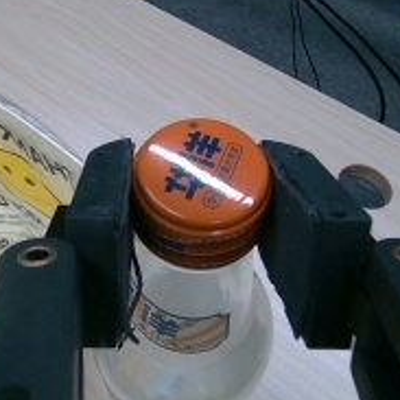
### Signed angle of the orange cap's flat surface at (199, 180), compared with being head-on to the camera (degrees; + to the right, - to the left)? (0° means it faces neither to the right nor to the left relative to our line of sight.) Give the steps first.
Normal (right, down, forward): (0.10, -0.55, -0.83)
Result: 7

